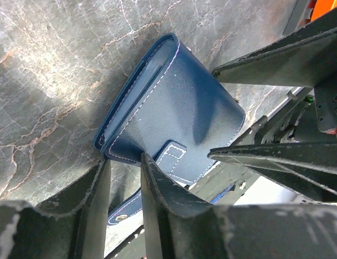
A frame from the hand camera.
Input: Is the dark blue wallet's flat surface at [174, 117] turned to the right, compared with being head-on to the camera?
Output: Yes.
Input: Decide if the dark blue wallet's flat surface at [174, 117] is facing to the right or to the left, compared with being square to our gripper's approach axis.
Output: To the right.
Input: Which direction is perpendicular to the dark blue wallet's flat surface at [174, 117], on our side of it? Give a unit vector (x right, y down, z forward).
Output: (0.59, 0.47, -0.66)
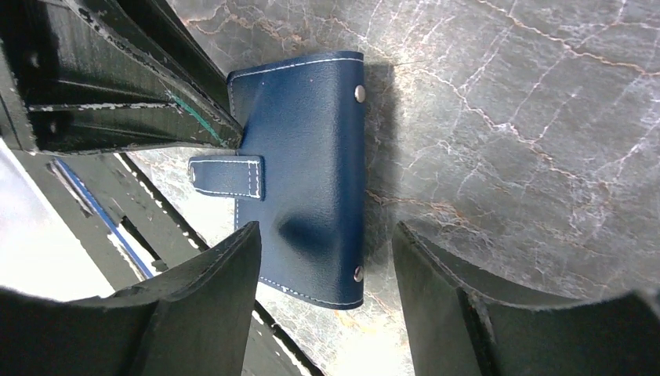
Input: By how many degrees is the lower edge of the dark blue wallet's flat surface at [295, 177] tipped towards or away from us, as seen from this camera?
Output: Away from us by 6°.
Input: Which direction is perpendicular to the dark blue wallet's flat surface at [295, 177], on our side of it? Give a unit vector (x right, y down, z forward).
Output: (-0.60, 0.10, -0.79)
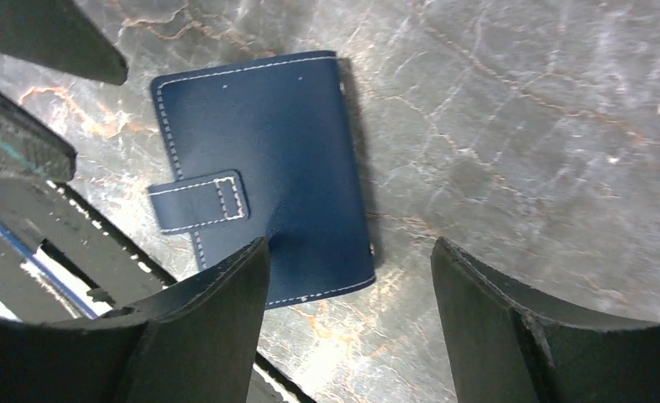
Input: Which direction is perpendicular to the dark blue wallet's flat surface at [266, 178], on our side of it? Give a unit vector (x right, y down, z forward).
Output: (0.05, 0.13, -0.99)
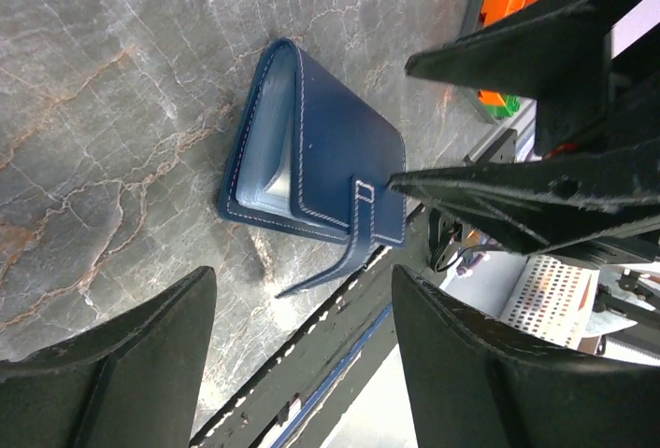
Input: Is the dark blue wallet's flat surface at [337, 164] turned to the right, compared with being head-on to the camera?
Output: Yes.
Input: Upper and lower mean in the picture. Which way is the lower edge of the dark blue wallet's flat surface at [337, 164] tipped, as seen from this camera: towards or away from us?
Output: Towards us.
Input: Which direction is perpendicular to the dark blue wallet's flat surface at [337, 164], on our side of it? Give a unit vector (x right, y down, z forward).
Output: (0.81, -0.12, -0.58)
